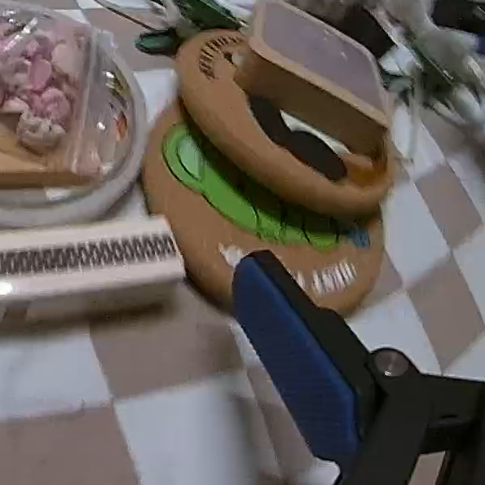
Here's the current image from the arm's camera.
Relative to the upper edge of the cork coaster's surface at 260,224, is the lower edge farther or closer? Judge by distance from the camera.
Closer.
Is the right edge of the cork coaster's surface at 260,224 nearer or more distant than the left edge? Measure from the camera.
More distant.
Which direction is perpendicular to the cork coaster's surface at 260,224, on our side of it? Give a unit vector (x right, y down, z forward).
[0.45, -0.47, -0.76]
